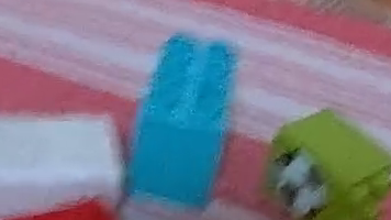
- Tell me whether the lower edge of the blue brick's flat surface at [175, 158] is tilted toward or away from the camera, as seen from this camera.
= Away.
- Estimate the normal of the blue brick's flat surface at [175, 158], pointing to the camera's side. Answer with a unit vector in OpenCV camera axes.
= x=-0.10, y=0.50, z=-0.86
